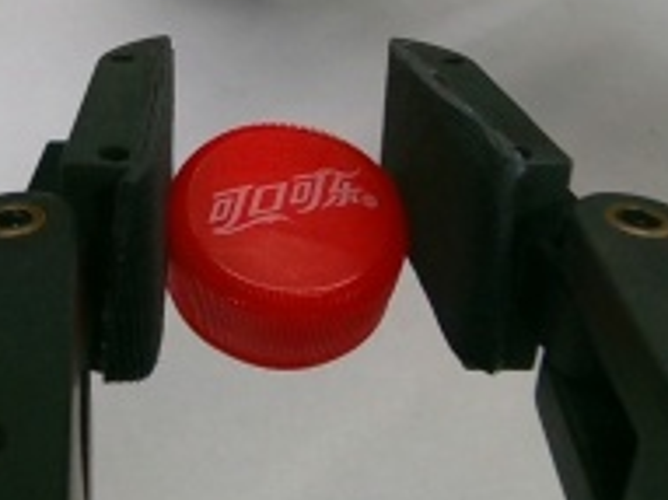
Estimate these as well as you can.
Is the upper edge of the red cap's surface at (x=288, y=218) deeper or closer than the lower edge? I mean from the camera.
deeper

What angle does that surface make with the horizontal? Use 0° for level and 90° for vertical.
11°

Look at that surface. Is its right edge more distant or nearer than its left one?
more distant

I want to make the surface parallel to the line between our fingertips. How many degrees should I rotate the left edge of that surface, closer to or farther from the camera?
turn it 4° farther from the camera

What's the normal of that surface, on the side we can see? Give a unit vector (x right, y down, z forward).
(0.17, -0.52, -0.83)

